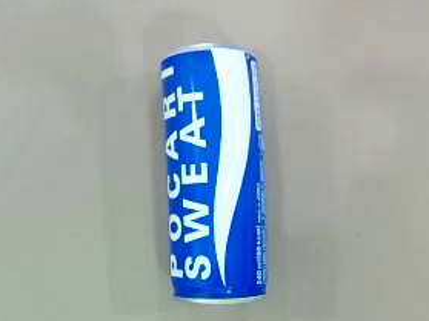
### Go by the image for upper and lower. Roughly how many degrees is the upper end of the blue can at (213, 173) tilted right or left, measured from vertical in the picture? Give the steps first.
Ends: upper (201, 44); lower (220, 302)
Result: 4 degrees left

